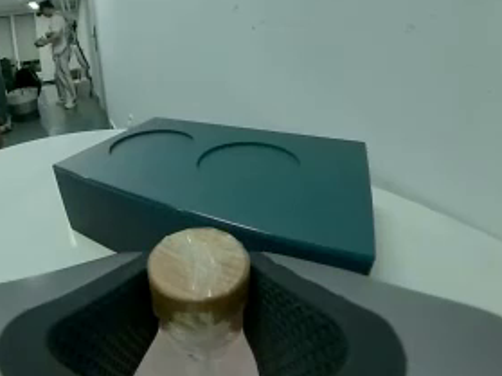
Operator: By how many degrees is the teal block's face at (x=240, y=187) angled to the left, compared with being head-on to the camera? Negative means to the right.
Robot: -3
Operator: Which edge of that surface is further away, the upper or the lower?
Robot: Upper.
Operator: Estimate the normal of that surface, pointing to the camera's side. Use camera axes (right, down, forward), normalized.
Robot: x=0.04, y=-0.84, z=-0.55
